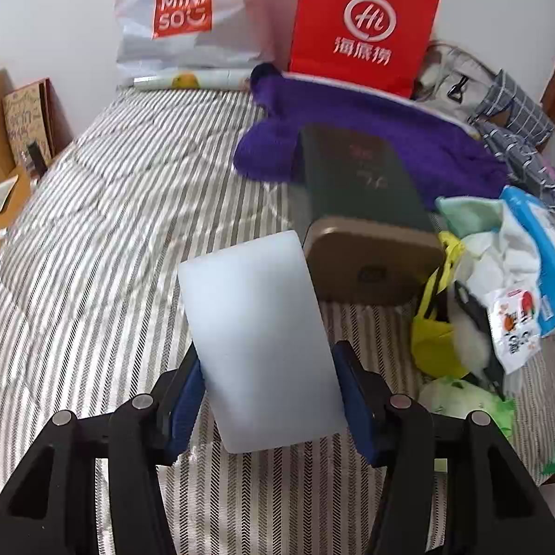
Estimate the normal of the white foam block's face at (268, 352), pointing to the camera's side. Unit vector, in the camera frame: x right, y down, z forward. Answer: (0.06, -0.04, -1.00)
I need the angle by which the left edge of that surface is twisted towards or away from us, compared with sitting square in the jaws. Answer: 1° towards us
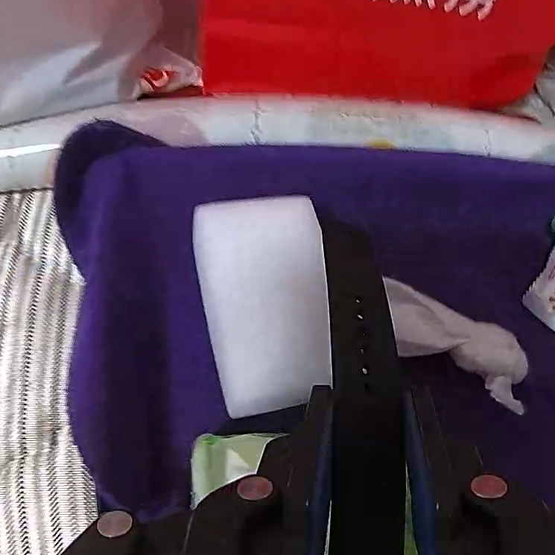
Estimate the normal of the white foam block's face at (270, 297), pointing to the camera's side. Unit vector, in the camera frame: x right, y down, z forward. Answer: (0.14, -0.46, -0.87)
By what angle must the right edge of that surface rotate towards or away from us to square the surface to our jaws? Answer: turn it 17° towards us
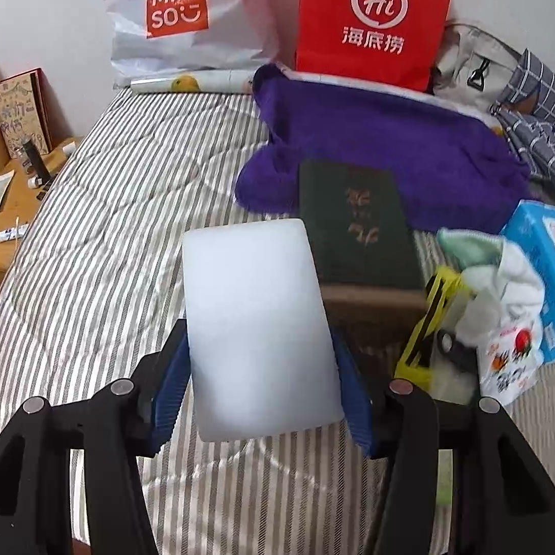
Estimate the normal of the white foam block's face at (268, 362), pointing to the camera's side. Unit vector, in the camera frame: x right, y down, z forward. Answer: (0.11, -0.15, -0.98)
